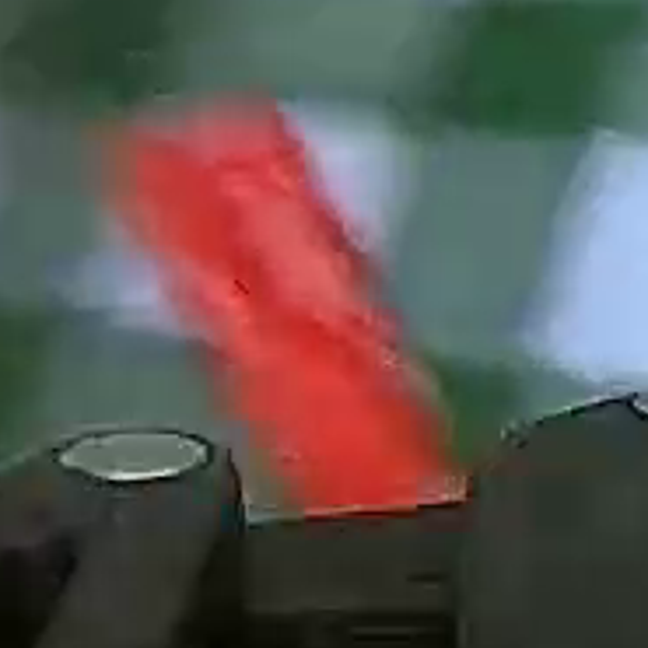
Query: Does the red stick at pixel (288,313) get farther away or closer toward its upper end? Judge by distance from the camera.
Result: Farther away.
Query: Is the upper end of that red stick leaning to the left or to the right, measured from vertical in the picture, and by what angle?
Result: To the left by 29°.
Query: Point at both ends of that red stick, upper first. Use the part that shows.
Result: (171,99) and (410,525)
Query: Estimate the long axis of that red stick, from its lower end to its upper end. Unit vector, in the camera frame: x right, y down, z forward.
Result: [-0.35, -0.61, 0.71]
